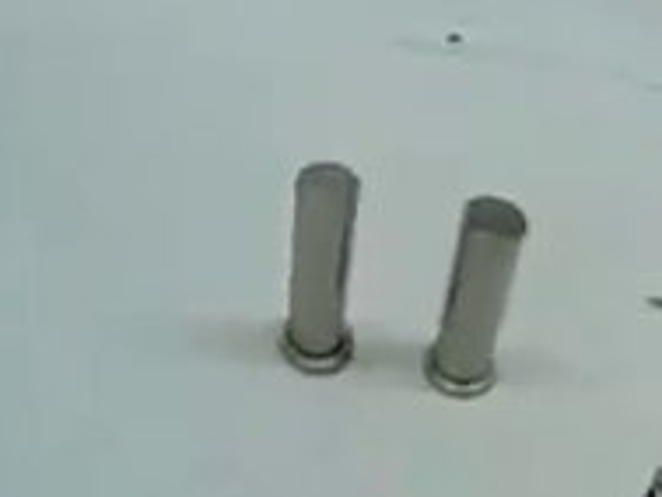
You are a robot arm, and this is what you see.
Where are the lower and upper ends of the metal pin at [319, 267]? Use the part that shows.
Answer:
[313, 373] and [331, 162]
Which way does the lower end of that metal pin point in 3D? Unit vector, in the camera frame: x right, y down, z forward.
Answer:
x=-0.10, y=0.78, z=0.62
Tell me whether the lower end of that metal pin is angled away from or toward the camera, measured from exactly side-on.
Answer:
Away.
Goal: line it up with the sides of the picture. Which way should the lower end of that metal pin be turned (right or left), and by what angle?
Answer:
Turn it right by 5°.
